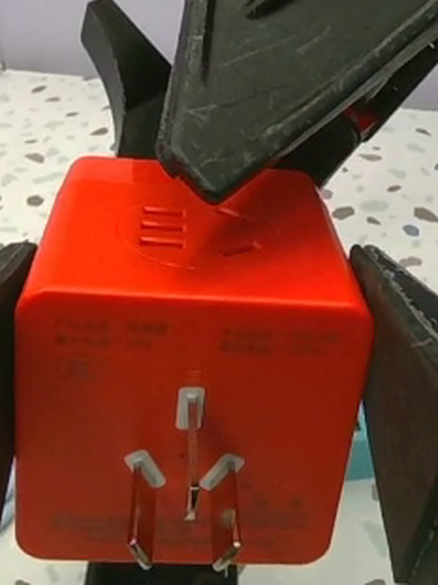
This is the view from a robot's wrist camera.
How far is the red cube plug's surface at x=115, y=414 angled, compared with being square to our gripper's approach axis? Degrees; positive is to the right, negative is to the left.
2

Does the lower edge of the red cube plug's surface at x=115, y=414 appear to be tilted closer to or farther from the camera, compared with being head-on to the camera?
Farther

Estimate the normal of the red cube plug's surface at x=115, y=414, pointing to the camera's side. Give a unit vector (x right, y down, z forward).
x=0.02, y=0.46, z=-0.89

